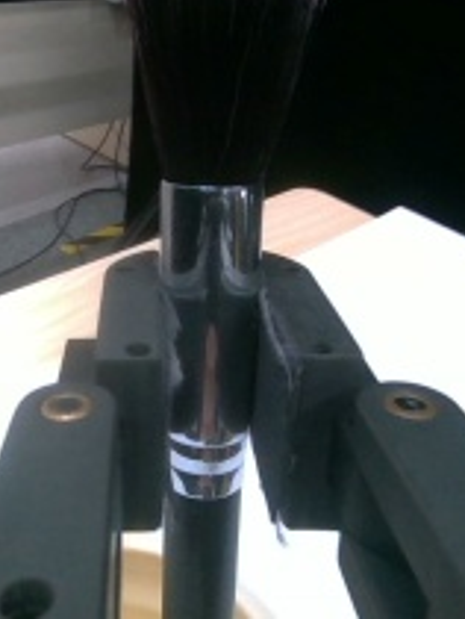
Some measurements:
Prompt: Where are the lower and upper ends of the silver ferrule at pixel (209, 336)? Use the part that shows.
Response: (211, 497) and (208, 183)

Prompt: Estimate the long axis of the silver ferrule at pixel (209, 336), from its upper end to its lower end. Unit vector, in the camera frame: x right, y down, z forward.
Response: (0.00, 0.97, 0.24)

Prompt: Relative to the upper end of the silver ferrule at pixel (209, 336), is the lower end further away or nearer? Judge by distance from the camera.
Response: further away

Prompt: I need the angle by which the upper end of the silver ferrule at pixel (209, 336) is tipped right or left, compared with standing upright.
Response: left by 8°

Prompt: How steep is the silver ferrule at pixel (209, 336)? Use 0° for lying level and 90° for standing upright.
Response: 69°

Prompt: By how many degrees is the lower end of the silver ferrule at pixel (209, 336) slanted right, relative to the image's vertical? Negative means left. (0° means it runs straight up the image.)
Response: 1

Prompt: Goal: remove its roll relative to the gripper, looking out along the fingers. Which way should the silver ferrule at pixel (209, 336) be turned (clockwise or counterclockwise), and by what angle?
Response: turn it clockwise by 2°

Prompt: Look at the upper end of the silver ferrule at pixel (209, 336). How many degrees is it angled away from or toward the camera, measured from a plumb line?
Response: away from the camera by 19°

